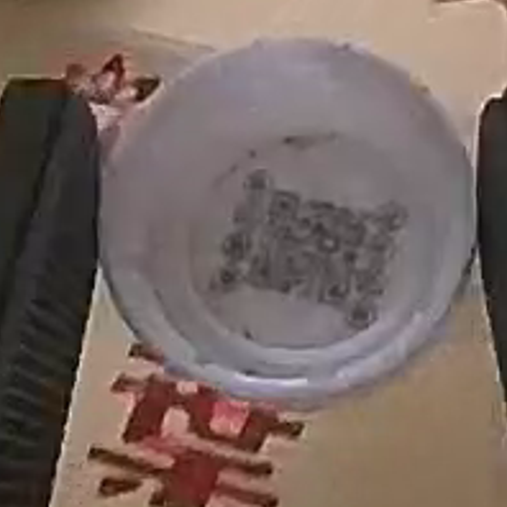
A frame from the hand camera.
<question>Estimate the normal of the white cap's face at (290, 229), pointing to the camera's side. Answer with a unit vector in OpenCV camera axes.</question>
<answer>(-0.21, 0.05, -0.98)</answer>
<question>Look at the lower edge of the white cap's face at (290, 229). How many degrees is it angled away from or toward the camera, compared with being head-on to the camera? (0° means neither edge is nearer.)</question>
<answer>Away by 2 degrees</answer>
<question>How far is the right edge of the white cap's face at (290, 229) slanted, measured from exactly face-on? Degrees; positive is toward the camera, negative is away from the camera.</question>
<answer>11</answer>
